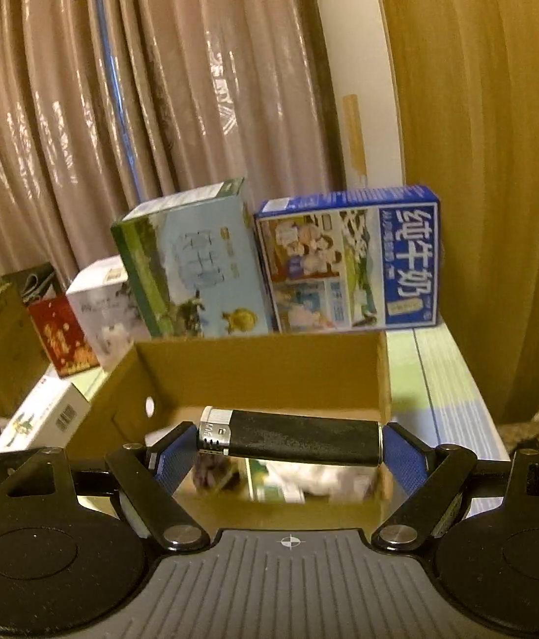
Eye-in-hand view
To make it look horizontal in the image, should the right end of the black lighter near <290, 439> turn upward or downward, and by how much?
Turn it up by 5°.

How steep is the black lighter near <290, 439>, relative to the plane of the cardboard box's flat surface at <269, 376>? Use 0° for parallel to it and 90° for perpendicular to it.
4°.

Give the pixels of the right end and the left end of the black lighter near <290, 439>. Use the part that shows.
<383, 446> and <197, 429>

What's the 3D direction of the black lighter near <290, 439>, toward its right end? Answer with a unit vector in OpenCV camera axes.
[0.99, 0.08, -0.11]

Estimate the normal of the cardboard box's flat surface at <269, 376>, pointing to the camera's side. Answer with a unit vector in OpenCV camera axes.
[-0.21, 0.56, -0.80]

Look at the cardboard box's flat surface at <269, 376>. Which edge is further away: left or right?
Left.

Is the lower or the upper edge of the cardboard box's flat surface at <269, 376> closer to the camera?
Upper.

